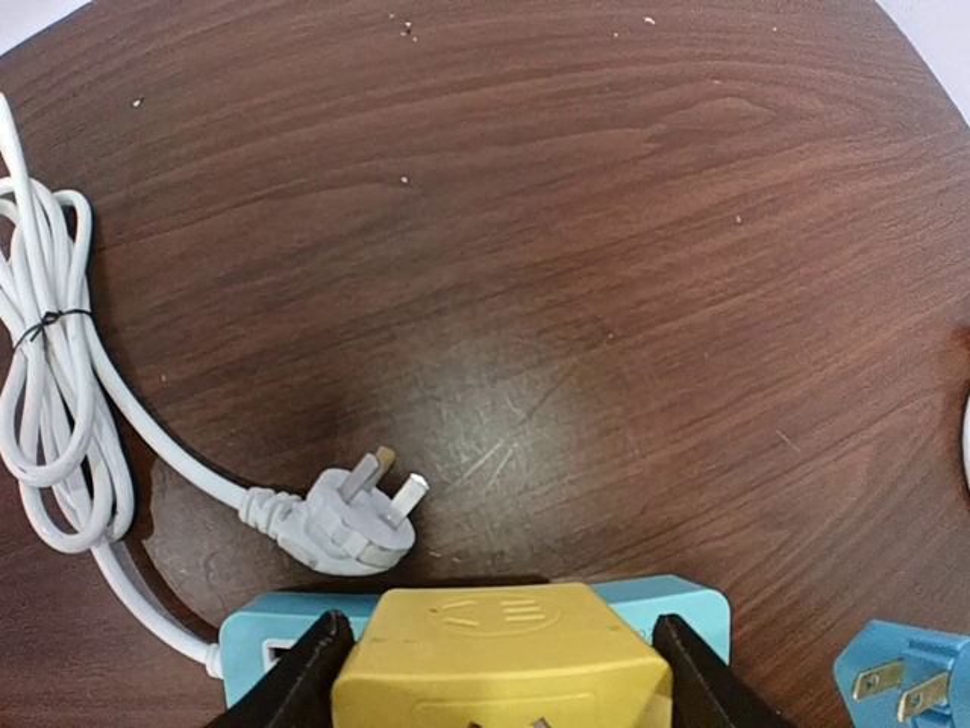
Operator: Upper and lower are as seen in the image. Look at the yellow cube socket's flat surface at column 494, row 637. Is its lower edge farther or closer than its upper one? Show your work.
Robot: Normal (right, down, forward): (0.00, -0.99, 0.14)
Result: Closer
